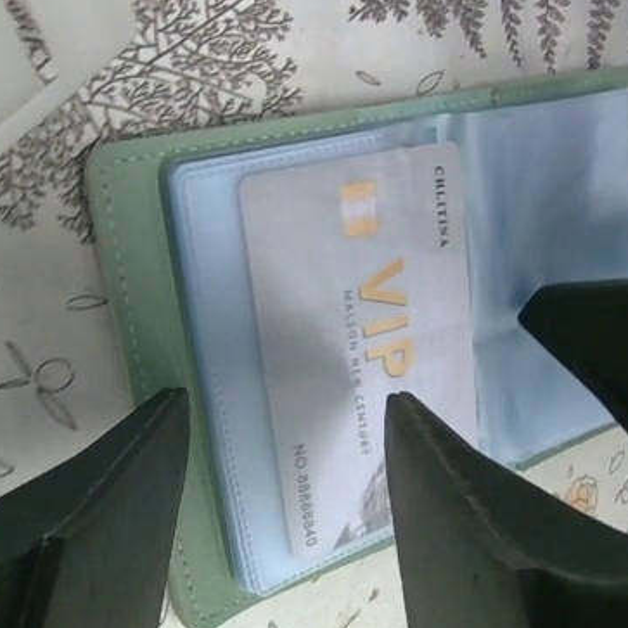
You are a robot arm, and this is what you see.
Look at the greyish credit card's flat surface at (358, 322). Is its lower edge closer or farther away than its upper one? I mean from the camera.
farther away

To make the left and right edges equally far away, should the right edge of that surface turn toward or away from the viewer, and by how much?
turn it 35° toward the viewer

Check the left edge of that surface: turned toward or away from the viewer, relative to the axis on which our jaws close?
toward

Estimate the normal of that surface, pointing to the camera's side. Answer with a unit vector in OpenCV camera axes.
(0.52, 0.11, -0.85)

